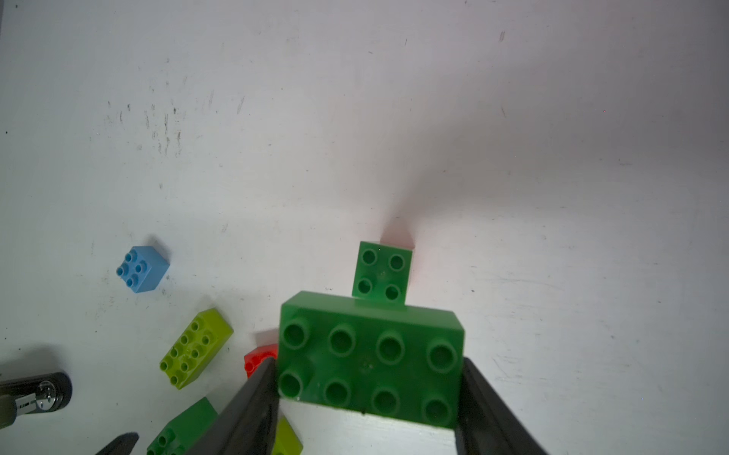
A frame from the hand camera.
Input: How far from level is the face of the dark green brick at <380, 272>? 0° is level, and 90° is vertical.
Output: 7 deg
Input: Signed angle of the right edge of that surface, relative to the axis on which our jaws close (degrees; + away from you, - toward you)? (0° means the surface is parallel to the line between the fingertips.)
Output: -5
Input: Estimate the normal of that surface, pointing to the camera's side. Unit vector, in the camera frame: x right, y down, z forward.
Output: (-0.11, 0.02, -0.99)
